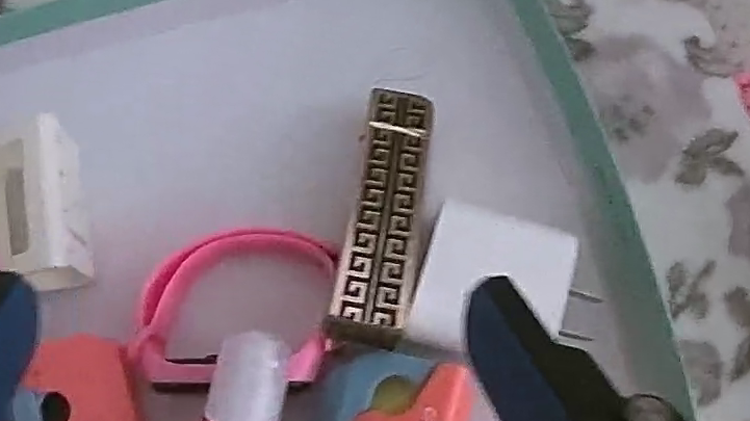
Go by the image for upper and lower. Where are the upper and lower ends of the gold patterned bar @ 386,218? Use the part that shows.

400,91 and 368,344

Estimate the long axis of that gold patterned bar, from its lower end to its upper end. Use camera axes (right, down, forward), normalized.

x=0.11, y=-0.84, z=0.53

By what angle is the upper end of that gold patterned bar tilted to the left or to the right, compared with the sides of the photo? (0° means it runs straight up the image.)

right by 7 degrees

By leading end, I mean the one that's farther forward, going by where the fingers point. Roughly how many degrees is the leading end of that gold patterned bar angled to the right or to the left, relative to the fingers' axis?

right by 16 degrees

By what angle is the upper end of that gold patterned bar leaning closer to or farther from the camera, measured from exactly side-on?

farther by 33 degrees

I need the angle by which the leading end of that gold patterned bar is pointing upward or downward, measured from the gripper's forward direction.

up by 35 degrees

